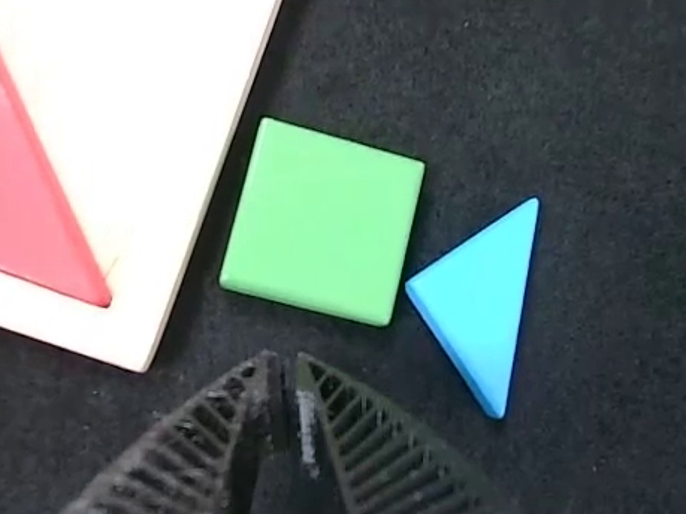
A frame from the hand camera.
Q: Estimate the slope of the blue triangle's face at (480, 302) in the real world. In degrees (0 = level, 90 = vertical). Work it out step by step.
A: Normal (right, down, forward): (0.12, -0.13, -0.98)
Up: (0.14, -0.12, -0.98)
Result: 1 degree
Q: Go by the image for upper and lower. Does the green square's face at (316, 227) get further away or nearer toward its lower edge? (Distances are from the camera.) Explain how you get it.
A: Normal (right, down, forward): (0.14, -0.13, -0.98)
Result: nearer
